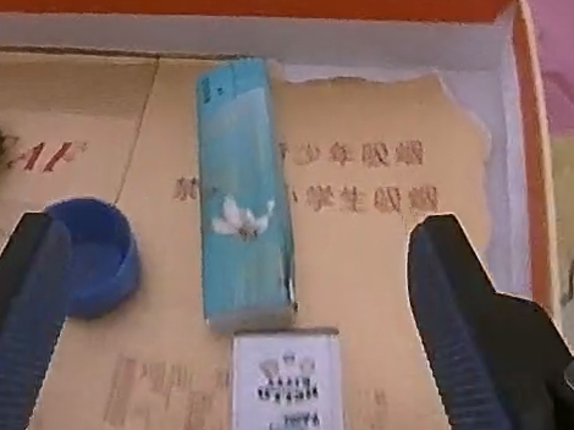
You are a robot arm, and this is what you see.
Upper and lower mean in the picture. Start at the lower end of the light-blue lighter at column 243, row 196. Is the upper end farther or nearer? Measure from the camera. Farther.
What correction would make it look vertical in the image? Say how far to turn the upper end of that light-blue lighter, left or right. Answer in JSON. {"turn": "right", "degrees": 5}
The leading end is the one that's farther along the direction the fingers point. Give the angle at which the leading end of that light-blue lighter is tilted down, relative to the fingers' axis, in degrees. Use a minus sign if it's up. -32
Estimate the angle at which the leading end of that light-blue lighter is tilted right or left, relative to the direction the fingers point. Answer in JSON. {"direction": "left", "degrees": 5}
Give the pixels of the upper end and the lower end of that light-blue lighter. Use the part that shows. column 230, row 59 and column 256, row 332
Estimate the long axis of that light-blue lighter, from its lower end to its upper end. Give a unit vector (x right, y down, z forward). x=-0.11, y=-0.86, z=0.49
